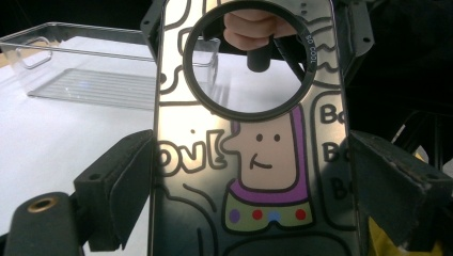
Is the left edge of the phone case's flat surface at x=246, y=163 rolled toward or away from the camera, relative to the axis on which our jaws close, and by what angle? 1 degree away from the camera
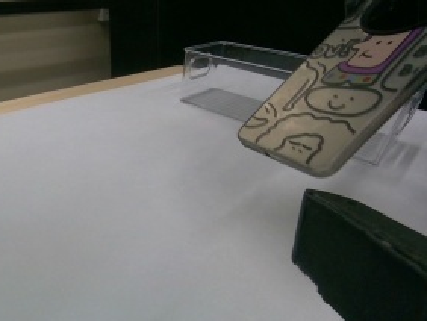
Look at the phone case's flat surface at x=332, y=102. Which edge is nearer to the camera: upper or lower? the lower edge
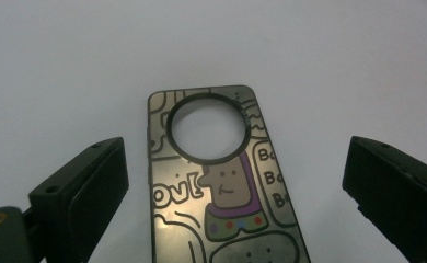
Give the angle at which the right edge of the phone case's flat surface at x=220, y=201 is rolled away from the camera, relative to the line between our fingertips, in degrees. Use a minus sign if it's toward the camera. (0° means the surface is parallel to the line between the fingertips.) 3
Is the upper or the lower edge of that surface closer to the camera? the lower edge
